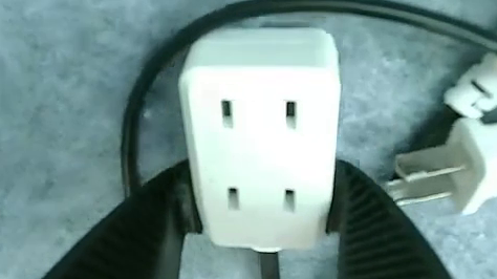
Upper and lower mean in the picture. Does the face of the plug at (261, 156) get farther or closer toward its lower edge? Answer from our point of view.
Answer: farther
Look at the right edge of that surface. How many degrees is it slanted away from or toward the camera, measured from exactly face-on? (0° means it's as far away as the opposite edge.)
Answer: toward the camera by 6°
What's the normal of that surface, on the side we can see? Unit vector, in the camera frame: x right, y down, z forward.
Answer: (-0.11, 0.60, -0.79)
